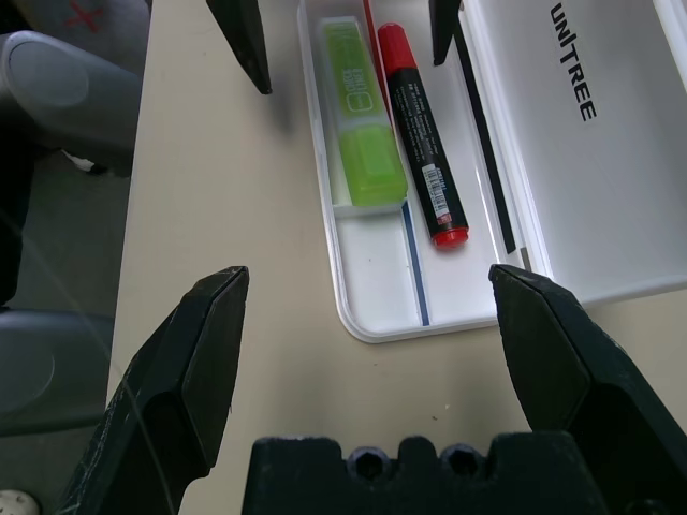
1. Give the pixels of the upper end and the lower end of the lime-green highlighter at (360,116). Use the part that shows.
(337,14) and (380,207)
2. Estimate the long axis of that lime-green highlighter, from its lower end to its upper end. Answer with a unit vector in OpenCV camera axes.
[-0.16, -0.92, 0.37]
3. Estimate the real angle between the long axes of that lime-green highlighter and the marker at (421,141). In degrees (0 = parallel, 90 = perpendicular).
9 degrees.
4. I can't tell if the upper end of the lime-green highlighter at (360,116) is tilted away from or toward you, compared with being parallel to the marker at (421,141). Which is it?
Away.
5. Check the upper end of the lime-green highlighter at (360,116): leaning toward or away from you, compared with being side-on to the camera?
Away.
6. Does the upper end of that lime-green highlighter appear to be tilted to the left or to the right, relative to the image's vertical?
Left.
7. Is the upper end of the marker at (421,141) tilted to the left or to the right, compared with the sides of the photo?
Left.
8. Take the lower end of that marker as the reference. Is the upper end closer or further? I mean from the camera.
Further.
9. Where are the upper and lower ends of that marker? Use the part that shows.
(386,24) and (453,248)
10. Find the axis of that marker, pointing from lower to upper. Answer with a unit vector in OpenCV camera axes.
[-0.22, -0.95, 0.22]
